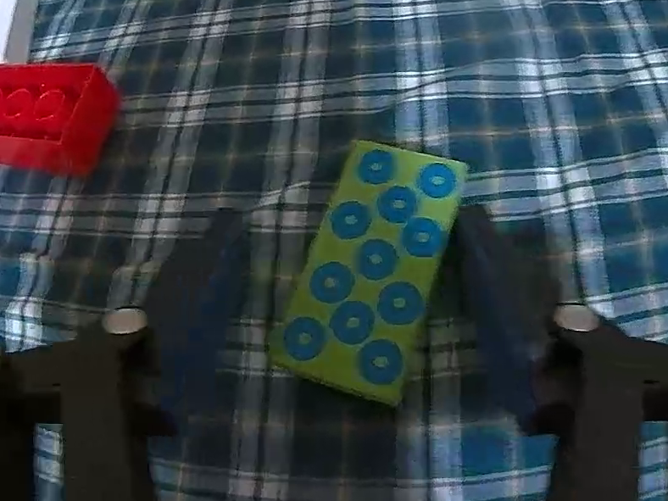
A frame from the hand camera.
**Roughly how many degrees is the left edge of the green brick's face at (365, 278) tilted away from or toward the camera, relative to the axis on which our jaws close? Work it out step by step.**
Normal (right, down, forward): x=-0.14, y=-0.37, z=-0.92
Line between the fingertips: x=1.00, y=0.01, z=-0.04
Result: 6 deg away from the camera

